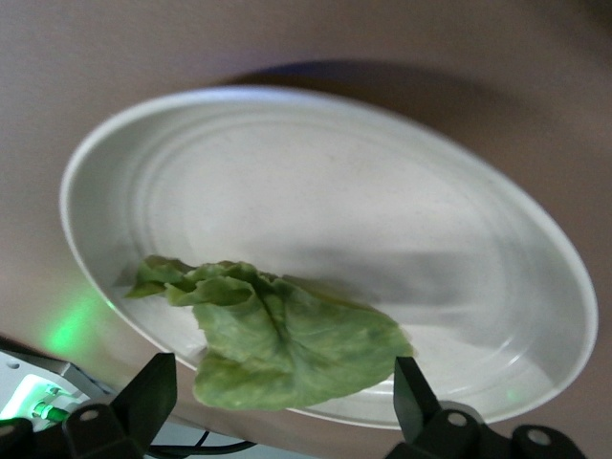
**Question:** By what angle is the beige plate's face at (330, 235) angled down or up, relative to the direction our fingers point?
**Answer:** down by 41°

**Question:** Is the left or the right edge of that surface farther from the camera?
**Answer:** the left edge

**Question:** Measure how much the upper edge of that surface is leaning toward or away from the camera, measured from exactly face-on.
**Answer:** toward the camera by 46°

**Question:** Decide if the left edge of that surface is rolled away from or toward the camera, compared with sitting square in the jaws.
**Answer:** away from the camera

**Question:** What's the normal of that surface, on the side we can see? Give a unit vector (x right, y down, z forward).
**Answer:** (-0.28, 0.69, -0.67)

